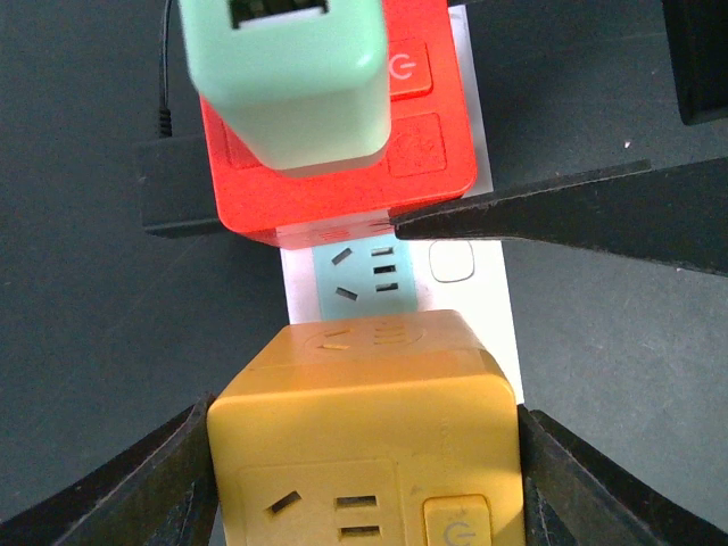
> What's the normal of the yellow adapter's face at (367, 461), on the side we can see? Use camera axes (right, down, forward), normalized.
x=-0.03, y=-0.05, z=-1.00
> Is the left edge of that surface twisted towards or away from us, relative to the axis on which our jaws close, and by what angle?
away by 1 degree
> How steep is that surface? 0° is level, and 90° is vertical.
6 degrees
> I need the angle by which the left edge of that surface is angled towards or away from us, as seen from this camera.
away by 1 degree
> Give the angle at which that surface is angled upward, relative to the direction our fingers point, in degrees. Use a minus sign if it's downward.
28
